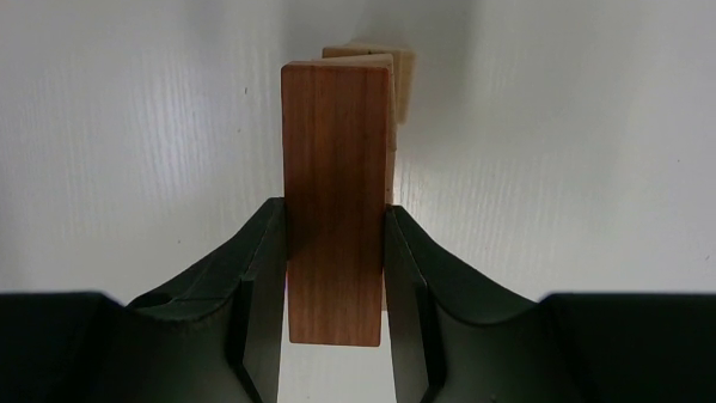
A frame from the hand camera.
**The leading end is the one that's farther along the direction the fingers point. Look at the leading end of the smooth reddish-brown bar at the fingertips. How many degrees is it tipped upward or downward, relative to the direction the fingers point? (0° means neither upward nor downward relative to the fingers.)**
56 deg upward.

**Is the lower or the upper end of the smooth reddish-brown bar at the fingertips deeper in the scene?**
The lower end.

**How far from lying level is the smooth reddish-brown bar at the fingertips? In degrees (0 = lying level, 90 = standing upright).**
1 deg.

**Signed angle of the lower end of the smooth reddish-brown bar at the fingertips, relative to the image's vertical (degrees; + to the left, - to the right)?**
-1

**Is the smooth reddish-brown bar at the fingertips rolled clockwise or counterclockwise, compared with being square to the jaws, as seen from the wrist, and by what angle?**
1 deg counterclockwise.

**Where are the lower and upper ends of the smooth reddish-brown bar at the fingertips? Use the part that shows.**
(338, 347) and (331, 62)

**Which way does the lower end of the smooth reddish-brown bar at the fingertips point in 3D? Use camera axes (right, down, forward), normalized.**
[0.01, 0.93, 0.36]

